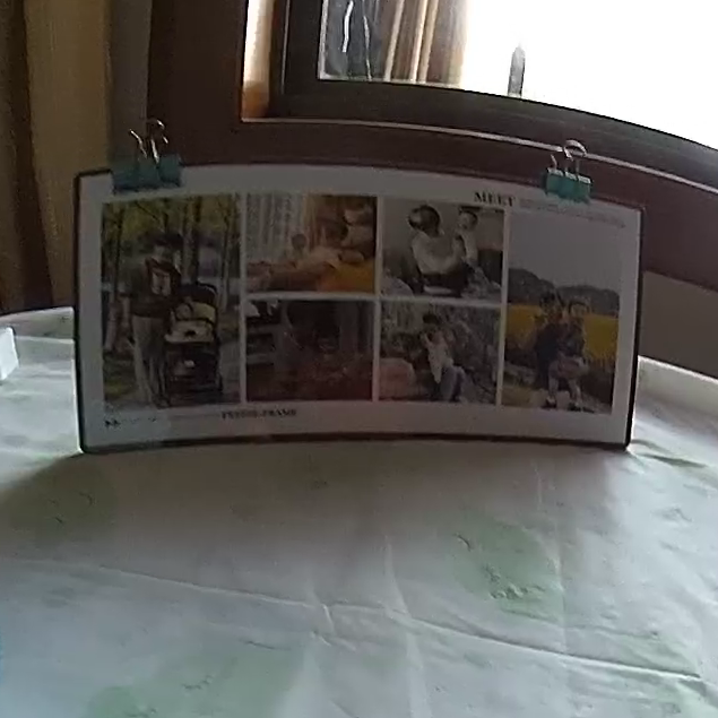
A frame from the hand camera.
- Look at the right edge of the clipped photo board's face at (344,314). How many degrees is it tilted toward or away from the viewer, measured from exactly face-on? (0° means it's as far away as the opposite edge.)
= 9° away
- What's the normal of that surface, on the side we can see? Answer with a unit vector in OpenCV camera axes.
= x=0.18, y=0.03, z=-0.98
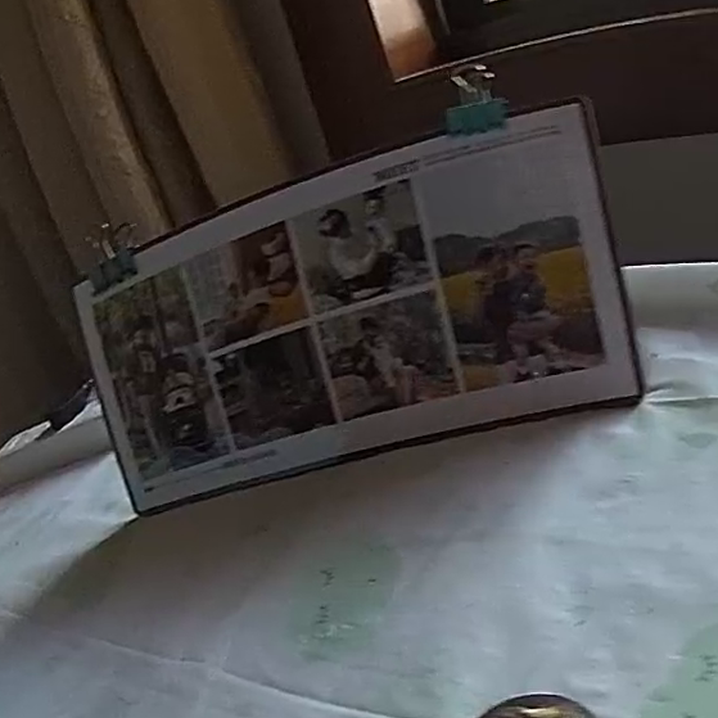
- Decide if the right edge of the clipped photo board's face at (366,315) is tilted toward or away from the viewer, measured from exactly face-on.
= toward
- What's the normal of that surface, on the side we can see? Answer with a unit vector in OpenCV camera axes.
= x=-0.37, y=0.13, z=-0.92
